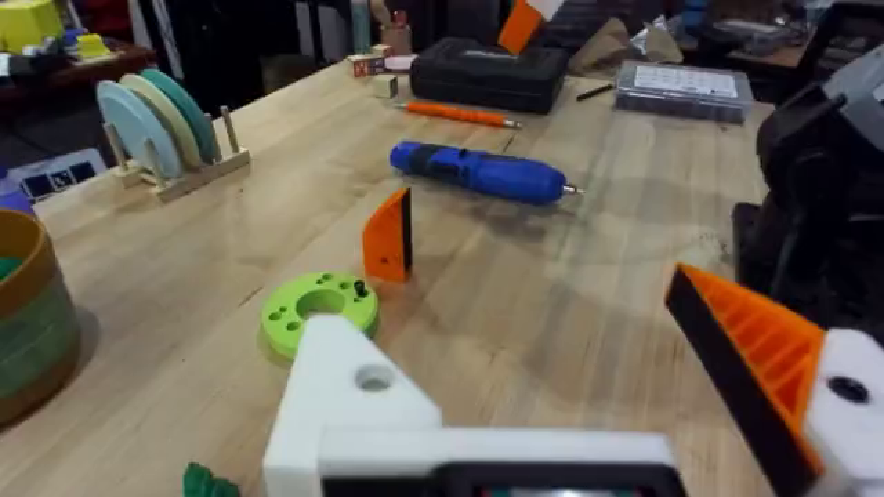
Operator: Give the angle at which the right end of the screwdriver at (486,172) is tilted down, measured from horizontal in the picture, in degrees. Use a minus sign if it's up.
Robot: 12
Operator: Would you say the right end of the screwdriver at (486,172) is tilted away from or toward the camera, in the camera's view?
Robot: toward
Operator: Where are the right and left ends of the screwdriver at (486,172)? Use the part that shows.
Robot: (583,193) and (390,152)
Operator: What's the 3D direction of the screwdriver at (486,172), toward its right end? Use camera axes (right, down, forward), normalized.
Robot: [0.89, 0.25, -0.38]
